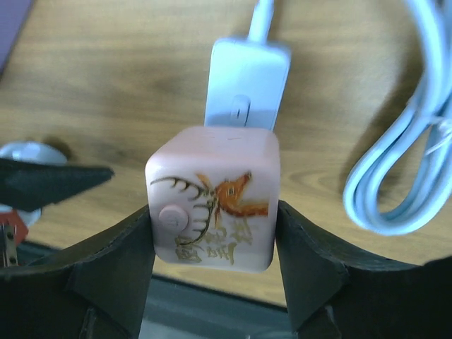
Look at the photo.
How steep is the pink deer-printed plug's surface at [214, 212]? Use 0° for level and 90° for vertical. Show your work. Normal (right, down, forward): (-0.08, 0.42, -0.90)
Up: (-0.27, 0.56, -0.78)
Result: 15 degrees
